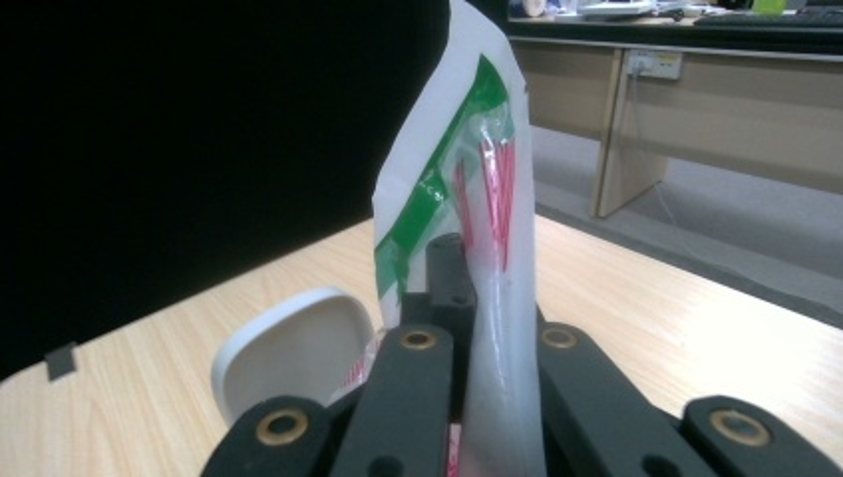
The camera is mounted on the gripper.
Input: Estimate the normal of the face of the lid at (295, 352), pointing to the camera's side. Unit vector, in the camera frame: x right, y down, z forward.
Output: [0.71, 0.32, -0.62]
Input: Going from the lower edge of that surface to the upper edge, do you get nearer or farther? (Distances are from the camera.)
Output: Nearer
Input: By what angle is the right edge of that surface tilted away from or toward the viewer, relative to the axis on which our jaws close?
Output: 45° away
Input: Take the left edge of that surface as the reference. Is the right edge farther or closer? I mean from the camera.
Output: Farther
